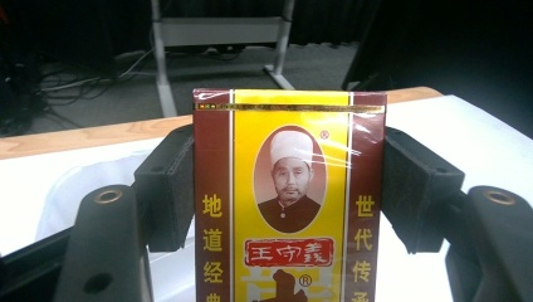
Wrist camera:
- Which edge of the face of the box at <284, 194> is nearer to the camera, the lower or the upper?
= the upper edge
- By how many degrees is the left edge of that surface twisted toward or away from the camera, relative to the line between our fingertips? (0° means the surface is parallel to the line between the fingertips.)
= 1° toward the camera
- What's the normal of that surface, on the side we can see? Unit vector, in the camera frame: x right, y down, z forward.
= x=0.01, y=0.08, z=-1.00
